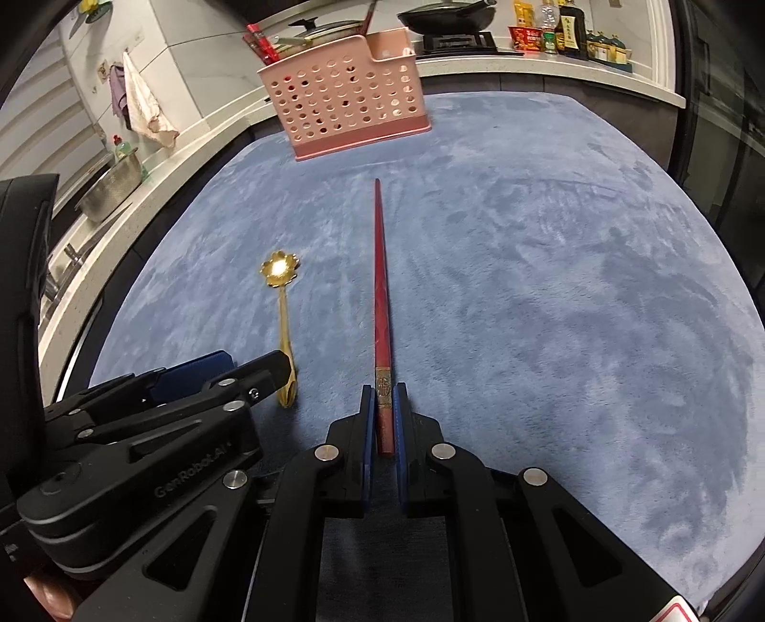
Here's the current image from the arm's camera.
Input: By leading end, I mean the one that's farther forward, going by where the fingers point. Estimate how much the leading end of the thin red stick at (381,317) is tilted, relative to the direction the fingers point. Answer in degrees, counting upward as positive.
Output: 36
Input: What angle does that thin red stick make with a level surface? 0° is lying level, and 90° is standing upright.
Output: 4 degrees
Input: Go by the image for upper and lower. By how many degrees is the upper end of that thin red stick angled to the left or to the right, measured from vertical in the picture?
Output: 2 degrees to the left
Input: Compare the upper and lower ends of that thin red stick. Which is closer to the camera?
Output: the lower end
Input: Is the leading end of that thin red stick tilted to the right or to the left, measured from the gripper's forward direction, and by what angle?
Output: 2 degrees to the left
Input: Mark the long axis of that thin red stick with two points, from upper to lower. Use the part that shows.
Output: (378,179) and (385,455)
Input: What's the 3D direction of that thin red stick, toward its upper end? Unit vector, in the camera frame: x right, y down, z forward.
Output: (-0.02, -0.76, 0.65)
